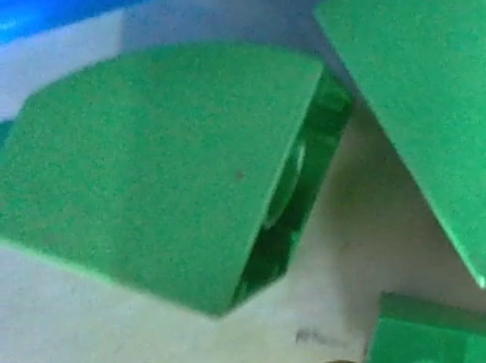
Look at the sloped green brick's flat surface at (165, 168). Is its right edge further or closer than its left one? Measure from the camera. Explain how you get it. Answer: Normal (right, down, forward): [-0.27, 0.00, -0.96]
Result: Closer.
